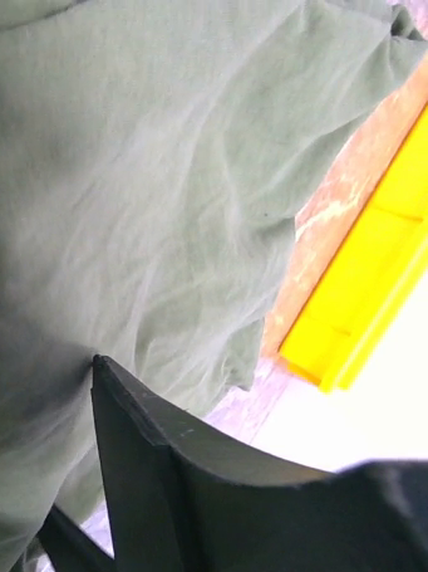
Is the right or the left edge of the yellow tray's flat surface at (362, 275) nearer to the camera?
Right
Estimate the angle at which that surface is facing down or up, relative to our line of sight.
Up by 18°
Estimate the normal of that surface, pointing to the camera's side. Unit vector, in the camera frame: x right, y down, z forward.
(-0.46, -0.29, -0.84)
